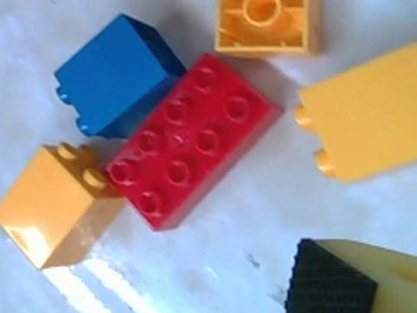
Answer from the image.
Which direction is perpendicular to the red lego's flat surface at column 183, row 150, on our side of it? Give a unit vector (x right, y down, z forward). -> (-0.28, 0.00, -0.96)
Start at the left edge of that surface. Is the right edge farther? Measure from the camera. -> nope
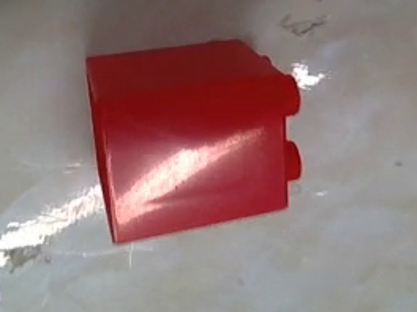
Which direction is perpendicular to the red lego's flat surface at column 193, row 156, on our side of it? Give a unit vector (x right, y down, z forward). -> (0.26, 0.38, -0.89)
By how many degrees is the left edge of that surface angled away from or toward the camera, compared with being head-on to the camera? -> toward the camera by 15°
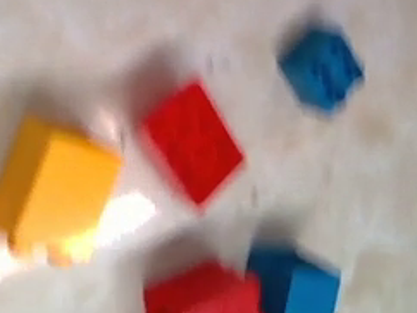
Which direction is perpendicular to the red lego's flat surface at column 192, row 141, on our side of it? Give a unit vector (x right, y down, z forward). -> (0.55, 0.27, -0.79)
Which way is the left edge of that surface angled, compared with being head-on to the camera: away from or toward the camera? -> toward the camera
